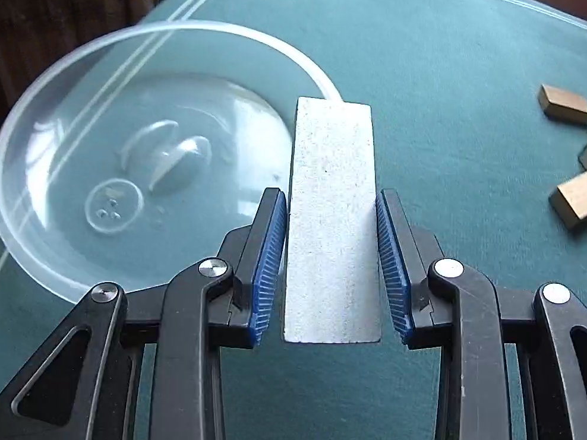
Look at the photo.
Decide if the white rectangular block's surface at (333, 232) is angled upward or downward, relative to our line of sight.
up
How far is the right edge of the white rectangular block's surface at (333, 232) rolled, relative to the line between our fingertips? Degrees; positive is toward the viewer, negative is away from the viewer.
-6
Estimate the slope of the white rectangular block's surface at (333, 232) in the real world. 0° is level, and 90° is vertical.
12°
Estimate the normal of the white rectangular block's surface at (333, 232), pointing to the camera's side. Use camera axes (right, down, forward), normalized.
(0.03, -0.31, -0.95)
